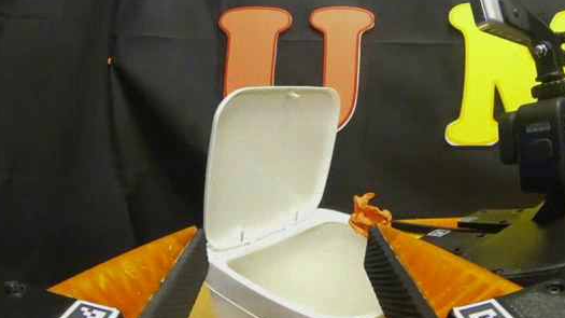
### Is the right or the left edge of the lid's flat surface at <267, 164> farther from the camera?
The right edge.

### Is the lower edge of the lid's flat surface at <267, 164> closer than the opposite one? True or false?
False.

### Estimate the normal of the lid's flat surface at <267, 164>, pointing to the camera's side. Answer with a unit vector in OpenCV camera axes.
(0.76, 0.31, -0.57)

